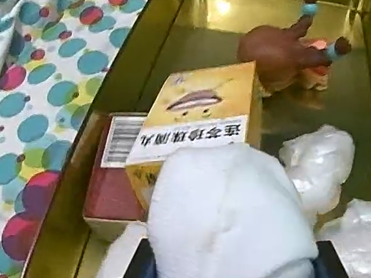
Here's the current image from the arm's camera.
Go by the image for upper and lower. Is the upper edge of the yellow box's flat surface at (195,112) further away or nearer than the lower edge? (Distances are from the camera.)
Further away

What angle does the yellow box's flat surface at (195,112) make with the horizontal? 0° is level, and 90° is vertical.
18 degrees

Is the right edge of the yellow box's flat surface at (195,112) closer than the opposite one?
Yes

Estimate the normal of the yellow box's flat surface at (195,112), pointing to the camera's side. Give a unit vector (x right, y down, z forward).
(-0.25, -0.76, -0.60)

